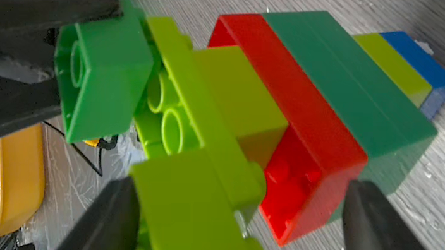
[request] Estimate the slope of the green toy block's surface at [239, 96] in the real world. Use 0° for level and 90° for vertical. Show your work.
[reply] Normal (right, down, forward): x=0.30, y=-0.60, z=-0.74
Up: x=-0.82, y=0.13, z=-0.55
Result: 85°
